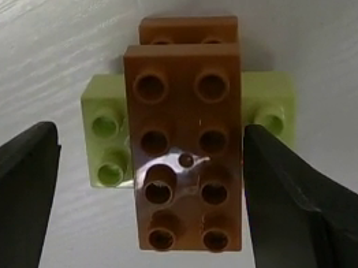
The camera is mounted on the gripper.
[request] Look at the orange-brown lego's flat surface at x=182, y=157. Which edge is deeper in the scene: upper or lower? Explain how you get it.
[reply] Normal (right, down, forward): (-0.06, 0.47, -0.88)
Result: lower
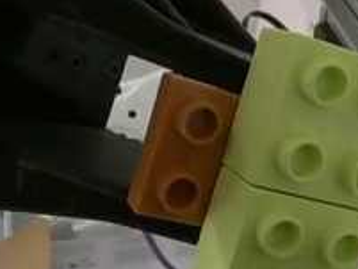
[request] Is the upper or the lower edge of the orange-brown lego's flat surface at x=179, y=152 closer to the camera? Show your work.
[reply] Normal (right, down, forward): (-0.02, 0.17, -0.98)
Result: upper
